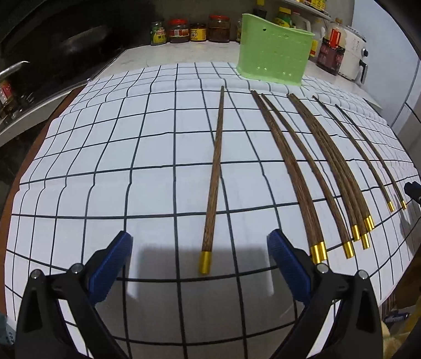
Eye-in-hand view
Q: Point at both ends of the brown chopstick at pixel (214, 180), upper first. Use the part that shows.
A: (222, 86) and (203, 274)
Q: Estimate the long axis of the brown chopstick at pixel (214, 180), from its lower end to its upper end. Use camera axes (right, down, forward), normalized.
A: [0.10, -0.81, 0.58]
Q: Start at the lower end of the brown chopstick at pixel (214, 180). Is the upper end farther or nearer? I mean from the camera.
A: farther
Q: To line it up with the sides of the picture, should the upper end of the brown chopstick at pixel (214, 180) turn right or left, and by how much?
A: turn it 6° left
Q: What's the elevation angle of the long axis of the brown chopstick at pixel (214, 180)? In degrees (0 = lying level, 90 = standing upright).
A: 1°
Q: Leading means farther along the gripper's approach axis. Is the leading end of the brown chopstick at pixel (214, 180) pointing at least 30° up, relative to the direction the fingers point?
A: yes
